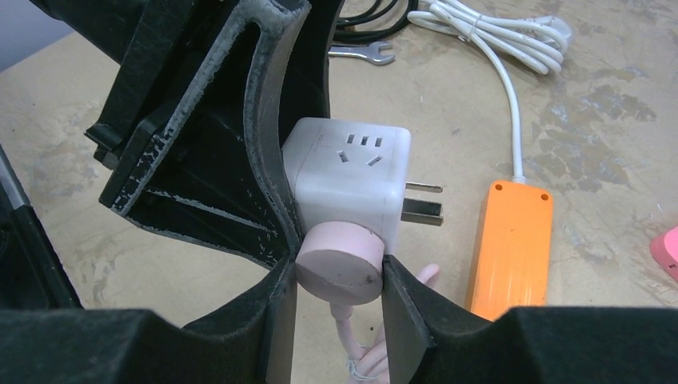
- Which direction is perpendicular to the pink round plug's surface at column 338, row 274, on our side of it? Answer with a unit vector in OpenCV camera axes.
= (-0.18, 0.56, -0.81)
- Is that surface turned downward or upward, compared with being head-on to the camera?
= Downward
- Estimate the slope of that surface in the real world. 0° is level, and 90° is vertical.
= 60 degrees
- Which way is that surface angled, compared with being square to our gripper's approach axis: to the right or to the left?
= To the left
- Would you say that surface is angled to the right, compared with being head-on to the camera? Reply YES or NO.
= NO
